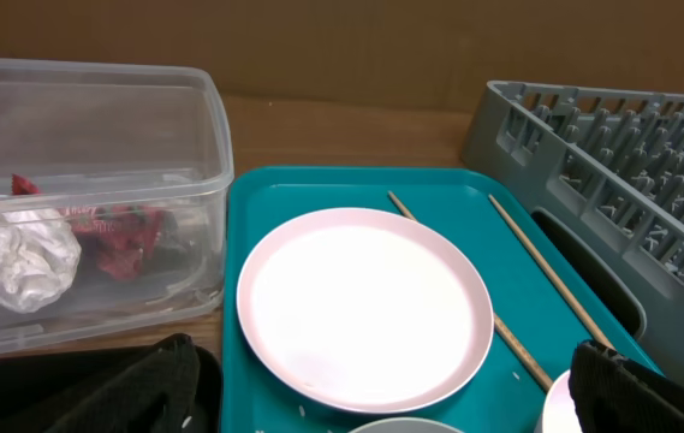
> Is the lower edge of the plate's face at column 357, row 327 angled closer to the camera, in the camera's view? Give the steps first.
Normal (right, down, forward): x=0.12, y=-0.76, z=-0.63
Result: yes
